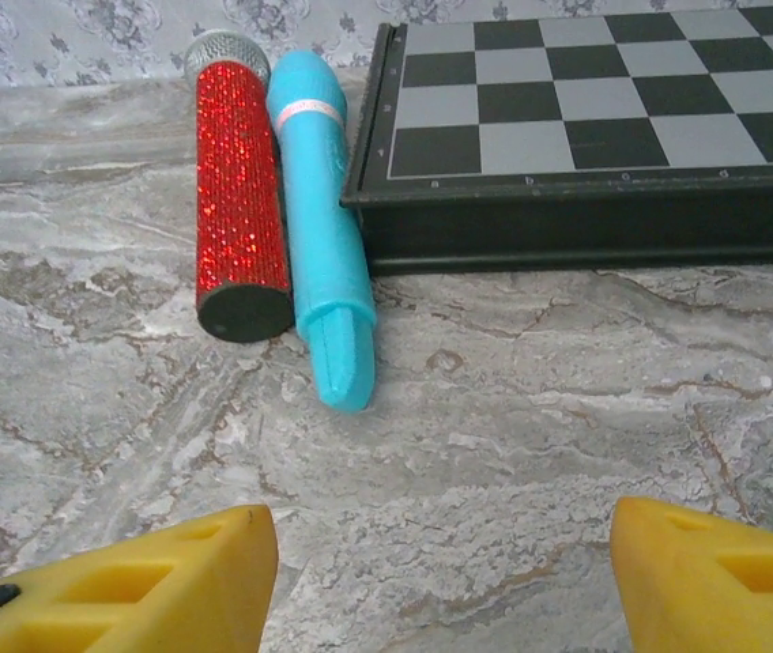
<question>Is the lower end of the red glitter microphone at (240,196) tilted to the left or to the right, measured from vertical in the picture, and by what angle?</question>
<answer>To the right by 4°.</answer>
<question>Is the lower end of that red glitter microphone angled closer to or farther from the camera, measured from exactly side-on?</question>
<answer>Closer to the camera.</answer>
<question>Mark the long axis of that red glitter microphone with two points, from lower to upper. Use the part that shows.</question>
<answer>(251,342) and (227,31)</answer>
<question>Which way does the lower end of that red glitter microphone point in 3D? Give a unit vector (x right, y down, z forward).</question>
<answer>x=0.21, y=0.77, z=-0.60</answer>
